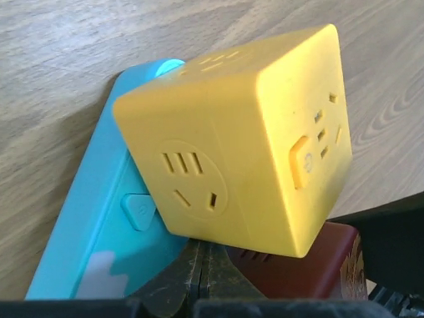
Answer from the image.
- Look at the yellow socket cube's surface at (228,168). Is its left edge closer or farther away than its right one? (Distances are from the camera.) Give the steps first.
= Normal (right, down, forward): (-0.55, 0.48, -0.68)
Result: farther away
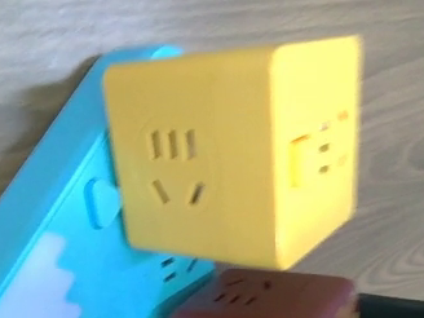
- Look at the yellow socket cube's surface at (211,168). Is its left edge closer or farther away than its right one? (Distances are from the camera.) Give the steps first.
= Normal (right, down, forward): (-0.55, 0.24, -0.80)
Result: farther away
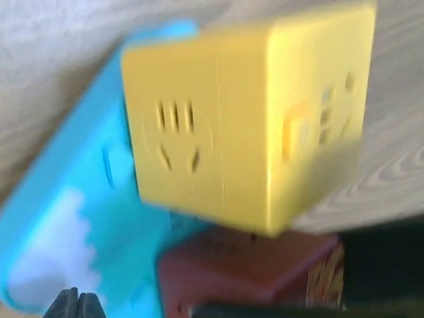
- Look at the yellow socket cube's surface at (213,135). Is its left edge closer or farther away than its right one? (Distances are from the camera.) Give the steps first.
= Normal (right, down, forward): (-0.57, 0.29, -0.77)
Result: farther away
